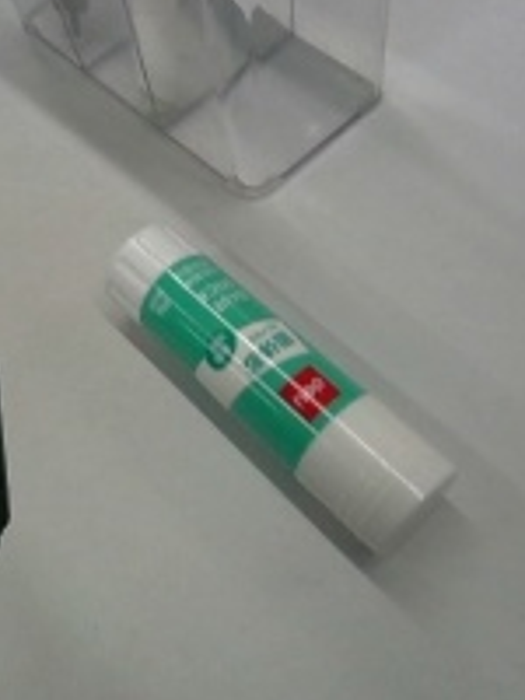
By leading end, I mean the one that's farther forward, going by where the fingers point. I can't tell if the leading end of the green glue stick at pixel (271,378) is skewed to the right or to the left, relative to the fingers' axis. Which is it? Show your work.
Ends: left (127,244); right (419,516)
Axis, right to left (right, down, forward): [-0.69, -0.63, 0.36]
Fingers: [-0.05, -0.30, 0.95]
Result: Left
